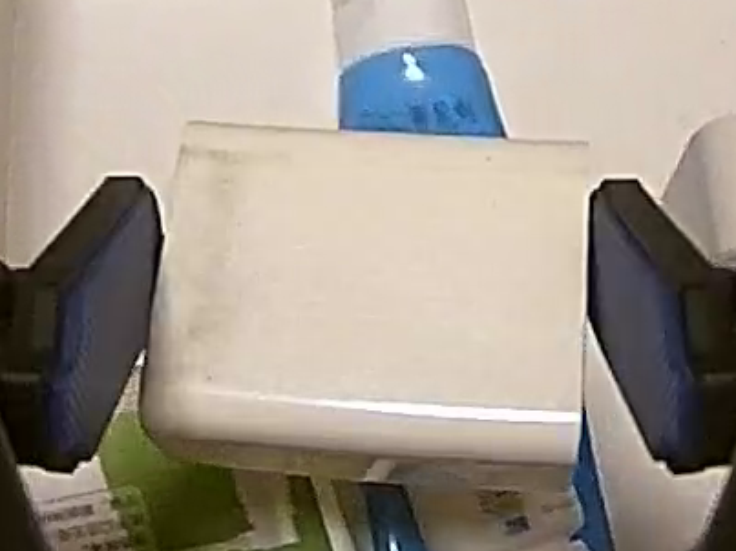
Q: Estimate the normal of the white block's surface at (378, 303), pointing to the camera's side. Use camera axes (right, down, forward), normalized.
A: [-0.06, -0.31, -0.95]
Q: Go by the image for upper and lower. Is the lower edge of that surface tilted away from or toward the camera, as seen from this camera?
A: toward
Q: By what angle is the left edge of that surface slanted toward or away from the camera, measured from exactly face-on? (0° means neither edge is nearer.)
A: away by 3°
